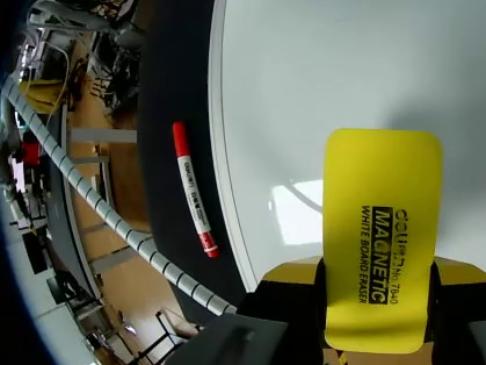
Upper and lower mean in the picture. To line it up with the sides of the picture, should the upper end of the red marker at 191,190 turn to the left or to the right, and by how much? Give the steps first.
Ends: upper 178,121; lower 214,257
Result: Turn it 15° right.
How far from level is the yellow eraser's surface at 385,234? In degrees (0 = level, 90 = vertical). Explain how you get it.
Normal (right, down, forward): [-0.53, 0.01, -0.85]
Up: [-0.56, 0.14, -0.82]
Result: 8°.
